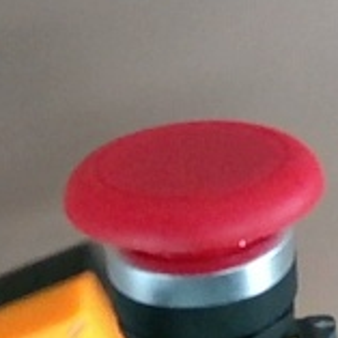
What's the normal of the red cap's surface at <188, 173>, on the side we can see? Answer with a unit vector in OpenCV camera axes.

x=-0.07, y=-0.89, z=-0.45

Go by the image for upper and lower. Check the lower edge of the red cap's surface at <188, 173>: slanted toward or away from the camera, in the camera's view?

toward

